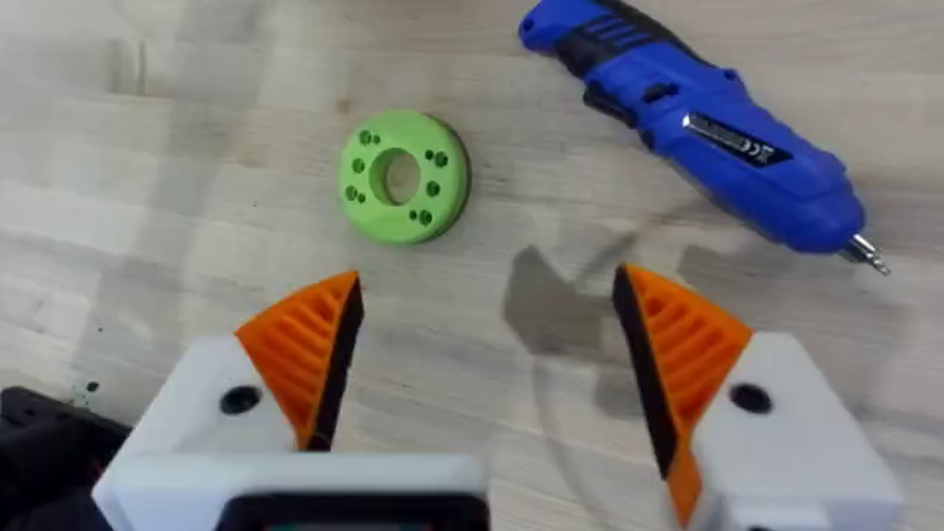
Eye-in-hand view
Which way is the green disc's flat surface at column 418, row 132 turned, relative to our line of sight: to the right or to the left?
To the left.
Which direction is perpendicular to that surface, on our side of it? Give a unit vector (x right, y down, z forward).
[-0.34, 0.06, -0.94]
